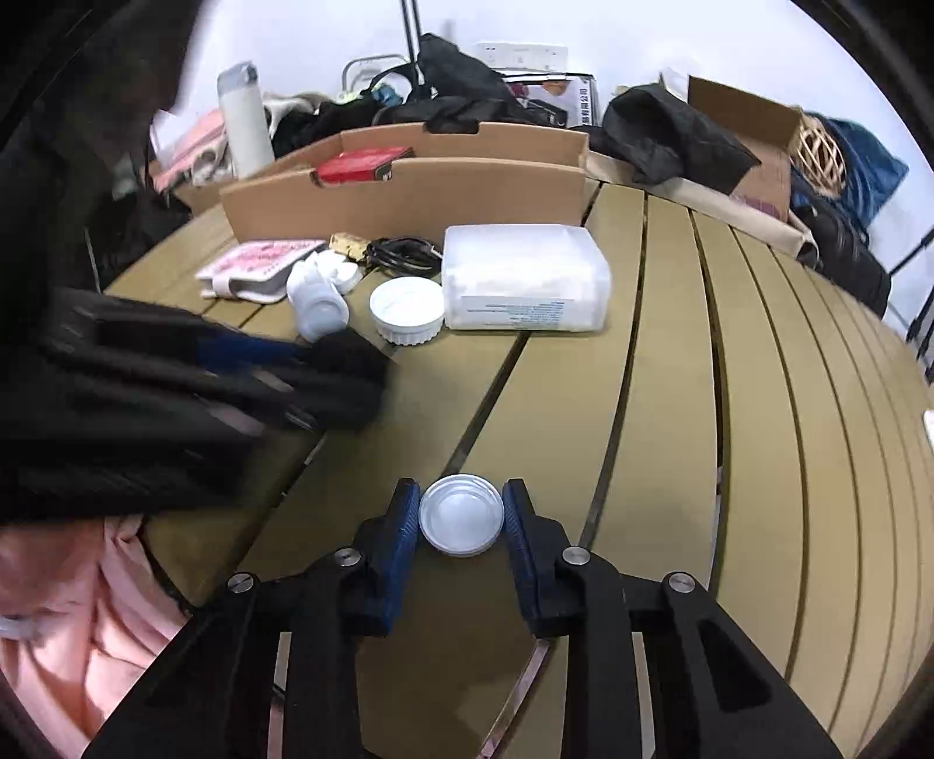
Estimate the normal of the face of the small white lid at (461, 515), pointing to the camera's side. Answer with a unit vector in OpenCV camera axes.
(-0.02, -0.60, -0.80)

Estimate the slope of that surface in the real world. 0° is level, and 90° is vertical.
4°

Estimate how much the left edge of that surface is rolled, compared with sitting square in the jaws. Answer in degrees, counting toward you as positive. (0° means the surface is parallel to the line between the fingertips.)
-2

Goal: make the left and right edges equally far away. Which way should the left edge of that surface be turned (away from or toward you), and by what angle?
turn it toward me by 2°

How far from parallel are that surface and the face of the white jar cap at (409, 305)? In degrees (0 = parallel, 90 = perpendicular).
5°

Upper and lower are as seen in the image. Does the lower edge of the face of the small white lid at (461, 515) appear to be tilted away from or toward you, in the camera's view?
toward me

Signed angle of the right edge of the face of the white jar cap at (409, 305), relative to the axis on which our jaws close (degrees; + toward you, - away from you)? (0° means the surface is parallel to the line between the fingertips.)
0

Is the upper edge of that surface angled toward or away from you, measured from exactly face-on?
away from me

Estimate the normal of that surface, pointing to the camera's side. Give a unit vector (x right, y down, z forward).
(0.02, -0.53, -0.85)

